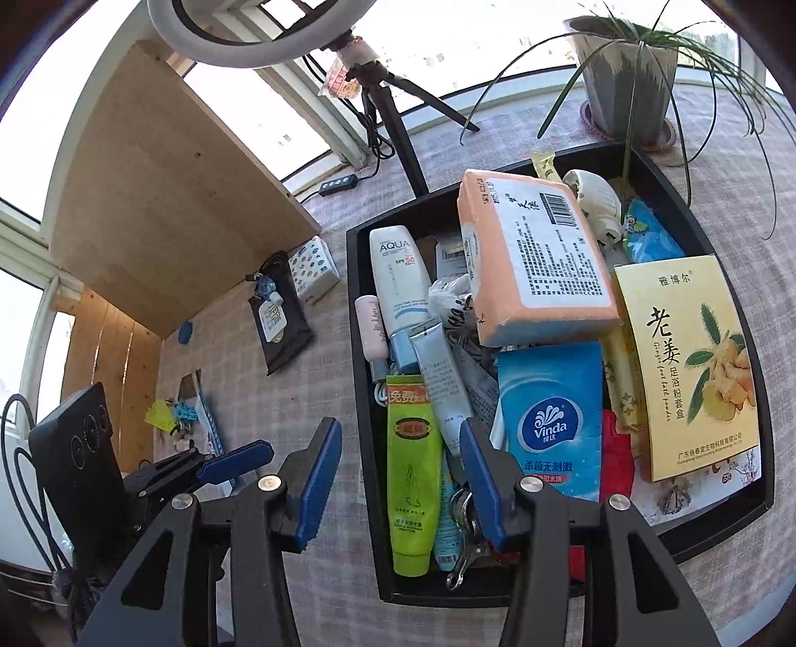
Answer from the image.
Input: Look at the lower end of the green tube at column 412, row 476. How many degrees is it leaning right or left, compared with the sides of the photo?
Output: right by 1 degree
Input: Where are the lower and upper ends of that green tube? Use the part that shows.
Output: column 414, row 577 and column 409, row 374
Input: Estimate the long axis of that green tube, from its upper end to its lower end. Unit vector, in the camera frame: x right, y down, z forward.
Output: (0.03, 0.94, -0.33)
